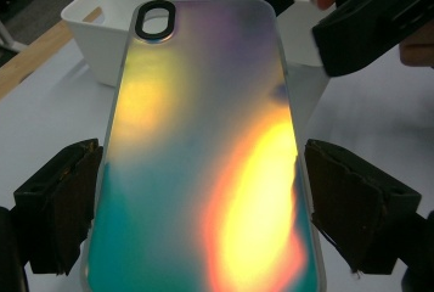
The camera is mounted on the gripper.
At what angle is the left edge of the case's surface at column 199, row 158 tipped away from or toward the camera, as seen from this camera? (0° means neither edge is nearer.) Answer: Toward the camera by 5°.
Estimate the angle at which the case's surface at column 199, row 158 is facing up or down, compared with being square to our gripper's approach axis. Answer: Up by 43°.
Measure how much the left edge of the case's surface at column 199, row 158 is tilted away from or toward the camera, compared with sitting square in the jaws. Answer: 0°.
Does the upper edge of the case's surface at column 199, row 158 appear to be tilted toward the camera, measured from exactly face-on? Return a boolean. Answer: False
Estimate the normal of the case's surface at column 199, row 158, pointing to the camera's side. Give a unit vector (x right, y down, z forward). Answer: (0.14, -0.44, -0.89)
